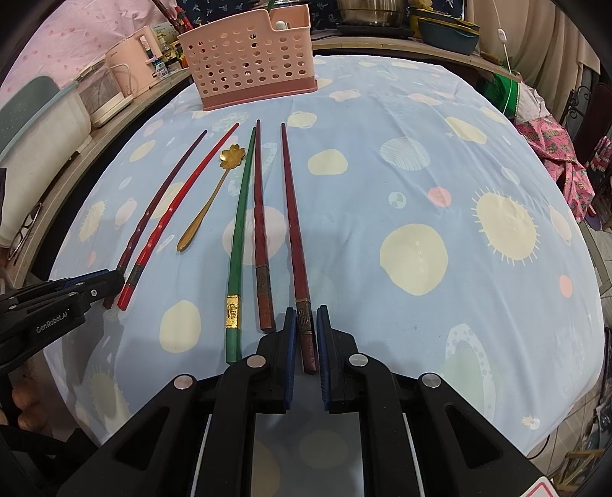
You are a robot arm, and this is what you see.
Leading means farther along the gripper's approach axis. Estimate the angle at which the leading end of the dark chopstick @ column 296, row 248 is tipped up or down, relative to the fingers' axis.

up by 43°

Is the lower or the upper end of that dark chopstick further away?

the upper end

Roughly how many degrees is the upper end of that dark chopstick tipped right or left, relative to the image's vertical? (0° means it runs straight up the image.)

left by 7°

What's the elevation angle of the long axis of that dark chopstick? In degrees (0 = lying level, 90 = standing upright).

1°

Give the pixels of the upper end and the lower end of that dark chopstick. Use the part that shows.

column 283, row 123 and column 312, row 374

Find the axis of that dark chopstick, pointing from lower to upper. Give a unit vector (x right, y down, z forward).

x=-0.12, y=-0.82, z=0.55

